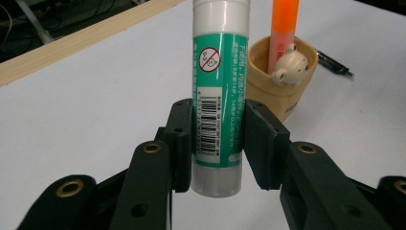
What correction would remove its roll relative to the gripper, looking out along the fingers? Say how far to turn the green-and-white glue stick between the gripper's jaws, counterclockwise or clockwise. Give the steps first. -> Ends: upper (222,0); lower (216,197)
Axis, lower to upper (right, down, forward): [0.01, -0.98, -0.19]
Fingers: [0.00, -0.30, 0.95]
Result: Turn it counterclockwise by 1°
